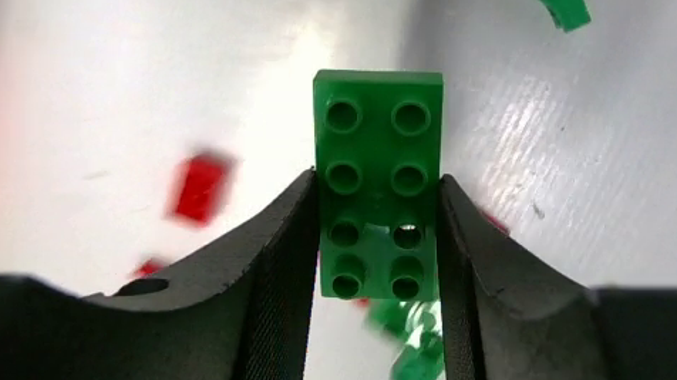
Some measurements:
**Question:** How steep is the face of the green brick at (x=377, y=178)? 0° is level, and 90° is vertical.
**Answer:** 4°

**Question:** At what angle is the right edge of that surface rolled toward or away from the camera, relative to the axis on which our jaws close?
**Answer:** Toward the camera by 1°

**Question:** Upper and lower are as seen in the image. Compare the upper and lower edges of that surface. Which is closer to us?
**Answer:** The upper edge

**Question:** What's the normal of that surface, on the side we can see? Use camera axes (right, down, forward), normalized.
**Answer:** [-0.12, 0.43, -0.89]

